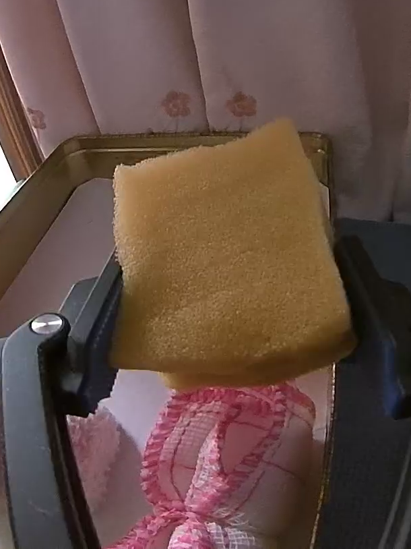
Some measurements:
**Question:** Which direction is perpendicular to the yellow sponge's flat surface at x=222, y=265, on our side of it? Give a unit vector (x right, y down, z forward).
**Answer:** [-0.19, -0.34, -0.92]

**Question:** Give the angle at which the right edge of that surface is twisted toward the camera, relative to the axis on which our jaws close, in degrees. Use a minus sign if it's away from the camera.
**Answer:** 7

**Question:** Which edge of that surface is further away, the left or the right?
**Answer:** left

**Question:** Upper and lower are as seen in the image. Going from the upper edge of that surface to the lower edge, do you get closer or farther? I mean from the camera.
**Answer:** closer

